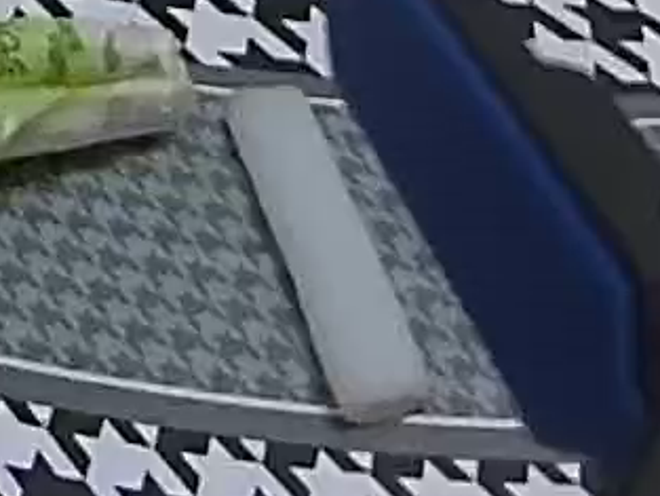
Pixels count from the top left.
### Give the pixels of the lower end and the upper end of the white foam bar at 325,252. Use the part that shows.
393,418 and 253,85

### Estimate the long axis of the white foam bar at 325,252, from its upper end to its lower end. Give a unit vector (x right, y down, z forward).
[0.34, 0.76, -0.56]

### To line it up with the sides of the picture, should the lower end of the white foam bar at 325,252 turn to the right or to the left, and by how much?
Turn it 23° to the left

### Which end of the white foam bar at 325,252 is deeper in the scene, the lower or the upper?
The upper end

